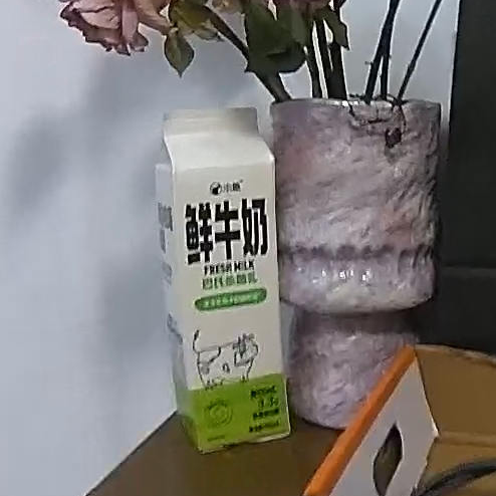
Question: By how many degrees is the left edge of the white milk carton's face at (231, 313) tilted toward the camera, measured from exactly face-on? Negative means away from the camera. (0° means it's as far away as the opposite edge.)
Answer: 15

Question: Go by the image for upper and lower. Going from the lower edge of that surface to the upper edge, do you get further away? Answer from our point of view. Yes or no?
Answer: no

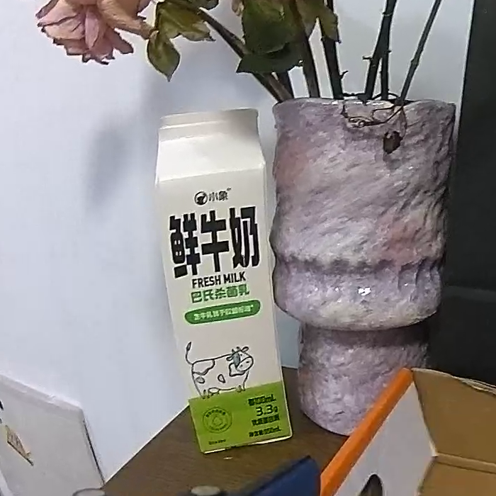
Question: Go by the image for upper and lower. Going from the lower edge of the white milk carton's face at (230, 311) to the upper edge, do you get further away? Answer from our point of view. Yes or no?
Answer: no

